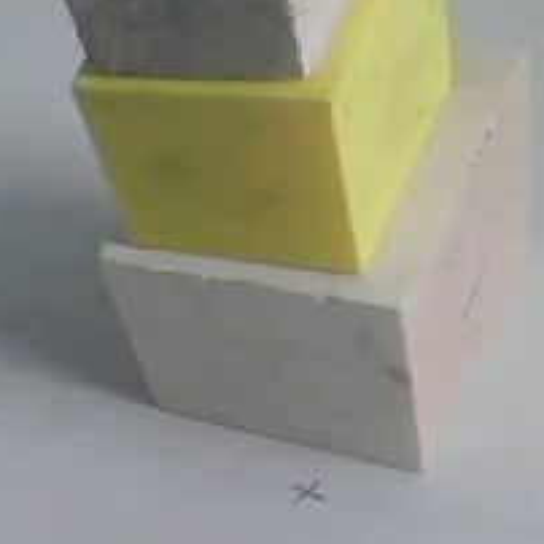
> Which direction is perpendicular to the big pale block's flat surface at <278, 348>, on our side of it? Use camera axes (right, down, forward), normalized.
[-0.37, 0.77, -0.52]
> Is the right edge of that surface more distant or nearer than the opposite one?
Nearer
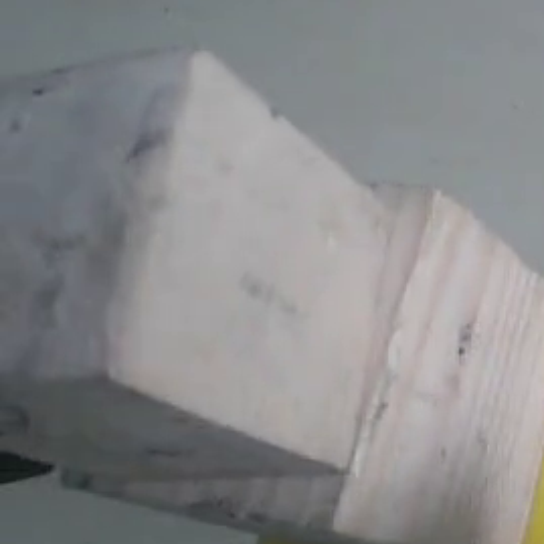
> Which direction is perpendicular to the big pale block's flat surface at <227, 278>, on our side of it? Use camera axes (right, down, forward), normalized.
[0.73, 0.02, -0.69]
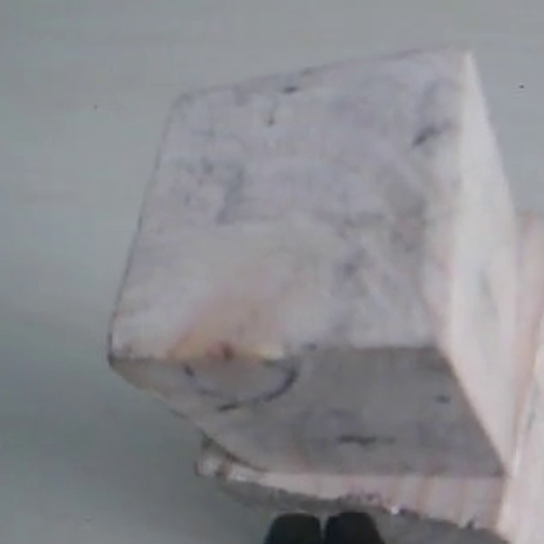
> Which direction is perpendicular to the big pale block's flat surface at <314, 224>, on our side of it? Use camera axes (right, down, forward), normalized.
[-0.41, -0.50, -0.77]
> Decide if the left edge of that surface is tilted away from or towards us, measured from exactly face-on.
Away
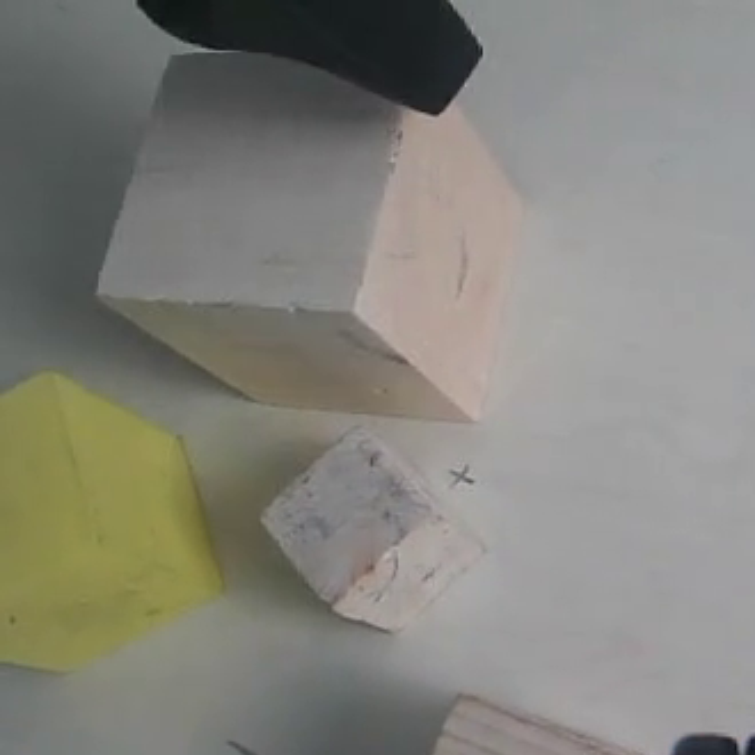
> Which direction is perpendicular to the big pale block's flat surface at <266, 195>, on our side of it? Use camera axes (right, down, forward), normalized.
[-0.47, -0.36, -0.80]
